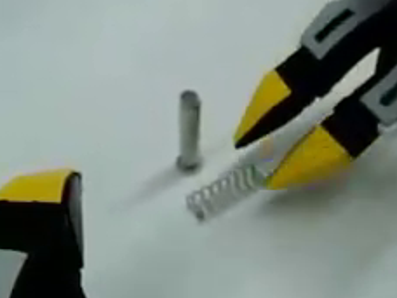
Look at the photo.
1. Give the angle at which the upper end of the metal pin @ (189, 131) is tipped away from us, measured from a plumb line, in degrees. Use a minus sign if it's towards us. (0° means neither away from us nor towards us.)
0
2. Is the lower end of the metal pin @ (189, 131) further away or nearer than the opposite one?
Further away.
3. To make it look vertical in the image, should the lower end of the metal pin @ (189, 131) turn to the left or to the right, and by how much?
Turn it to the right by 1°.
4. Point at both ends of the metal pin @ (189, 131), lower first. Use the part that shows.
(189, 171) and (190, 91)
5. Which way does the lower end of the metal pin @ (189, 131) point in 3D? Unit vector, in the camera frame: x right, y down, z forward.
(-0.03, 0.64, 0.77)
